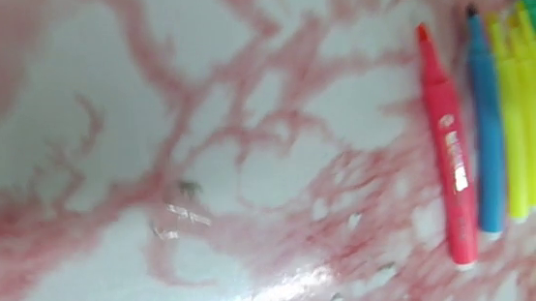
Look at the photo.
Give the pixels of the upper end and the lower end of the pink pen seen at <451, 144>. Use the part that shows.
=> <419, 25> and <463, 267>
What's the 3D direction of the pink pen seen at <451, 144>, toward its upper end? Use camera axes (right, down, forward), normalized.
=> x=-0.32, y=-0.92, z=-0.21
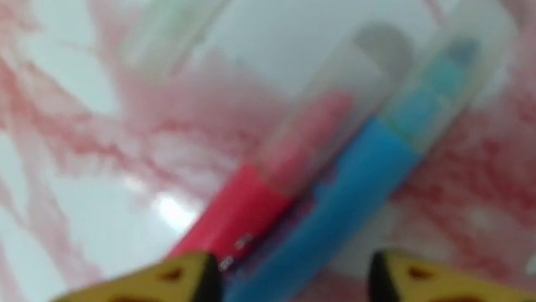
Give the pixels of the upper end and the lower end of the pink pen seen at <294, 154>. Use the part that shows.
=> <397, 29> and <188, 272>
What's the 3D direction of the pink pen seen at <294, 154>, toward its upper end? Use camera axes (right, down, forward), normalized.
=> x=0.65, y=-0.76, z=-0.05
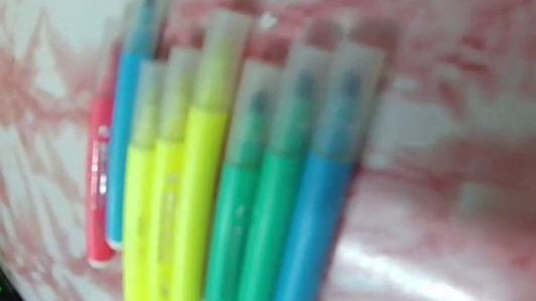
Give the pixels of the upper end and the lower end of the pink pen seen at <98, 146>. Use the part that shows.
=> <115, 26> and <97, 267>
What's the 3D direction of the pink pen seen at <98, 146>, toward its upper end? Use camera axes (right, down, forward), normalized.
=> x=0.22, y=-0.93, z=-0.31
